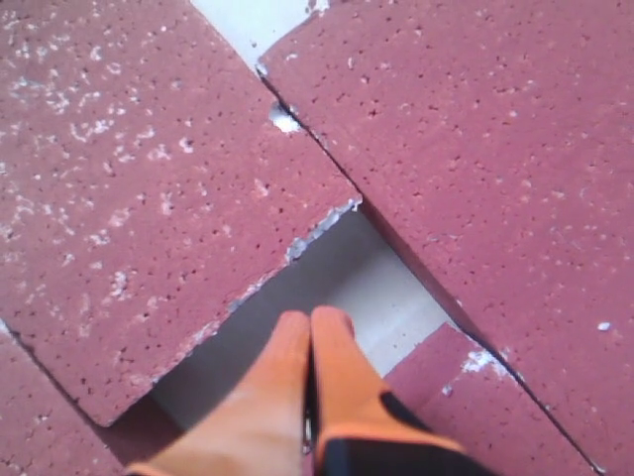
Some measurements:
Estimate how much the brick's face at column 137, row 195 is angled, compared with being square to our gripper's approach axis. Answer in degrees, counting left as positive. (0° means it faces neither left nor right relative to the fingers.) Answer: 3
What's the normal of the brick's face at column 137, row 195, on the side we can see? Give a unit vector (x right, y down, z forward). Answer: (-0.02, 0.01, -1.00)
